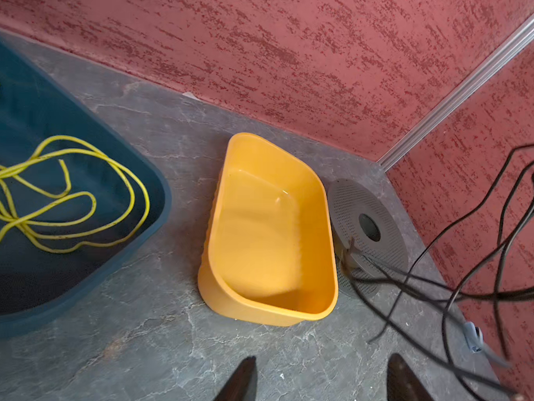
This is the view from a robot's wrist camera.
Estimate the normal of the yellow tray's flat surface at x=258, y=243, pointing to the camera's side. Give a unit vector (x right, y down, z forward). [0.51, -0.56, -0.65]
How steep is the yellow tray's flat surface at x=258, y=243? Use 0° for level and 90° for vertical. 1 deg.
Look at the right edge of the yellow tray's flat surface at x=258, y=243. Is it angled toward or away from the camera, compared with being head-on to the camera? Away.
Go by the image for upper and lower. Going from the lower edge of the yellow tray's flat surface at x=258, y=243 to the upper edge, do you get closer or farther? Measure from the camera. Farther.
